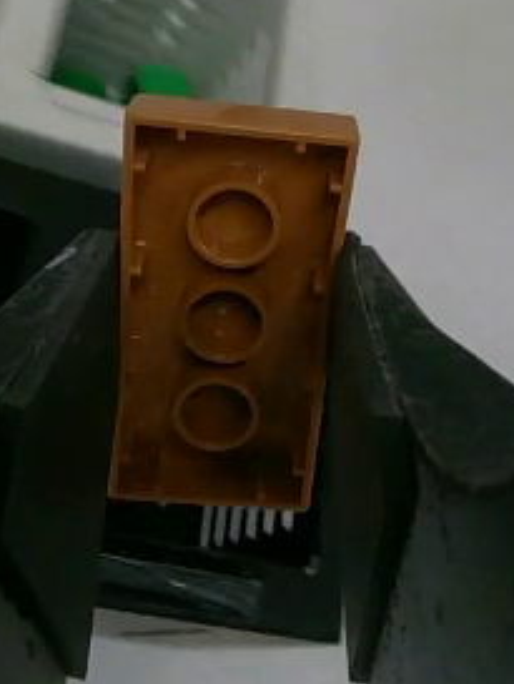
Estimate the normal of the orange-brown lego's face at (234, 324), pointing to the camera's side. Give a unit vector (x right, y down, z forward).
x=0.03, y=0.45, z=-0.89
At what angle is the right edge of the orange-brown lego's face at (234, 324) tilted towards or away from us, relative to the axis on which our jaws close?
3° away from us.
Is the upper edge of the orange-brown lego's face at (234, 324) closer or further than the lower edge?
Closer.
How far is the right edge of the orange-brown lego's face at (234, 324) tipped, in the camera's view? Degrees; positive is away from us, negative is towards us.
0
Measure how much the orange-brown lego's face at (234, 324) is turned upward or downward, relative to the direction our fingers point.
34° upward.
